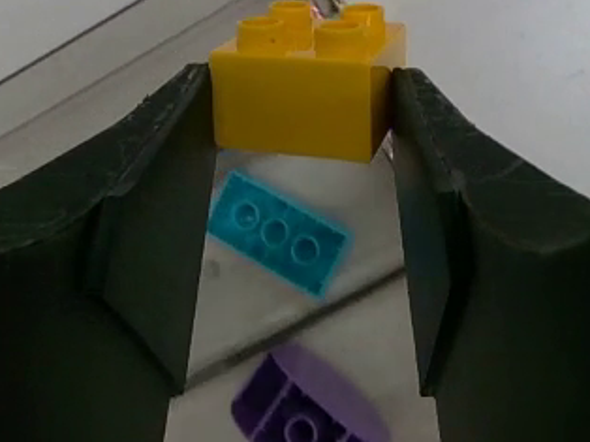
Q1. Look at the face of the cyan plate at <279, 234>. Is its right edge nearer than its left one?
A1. yes

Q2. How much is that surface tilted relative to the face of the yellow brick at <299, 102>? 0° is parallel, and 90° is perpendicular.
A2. 21°

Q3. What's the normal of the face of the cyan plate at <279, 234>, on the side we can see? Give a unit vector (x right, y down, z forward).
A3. x=-0.25, y=0.06, z=-0.97

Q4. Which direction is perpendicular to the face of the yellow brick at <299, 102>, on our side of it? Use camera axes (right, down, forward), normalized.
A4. x=-0.38, y=0.38, z=-0.84

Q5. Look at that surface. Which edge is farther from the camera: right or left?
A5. the left edge

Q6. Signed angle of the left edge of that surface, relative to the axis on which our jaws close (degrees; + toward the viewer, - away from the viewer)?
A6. -19

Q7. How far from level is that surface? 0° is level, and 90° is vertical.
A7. 21°

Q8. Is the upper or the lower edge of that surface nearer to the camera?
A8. the upper edge

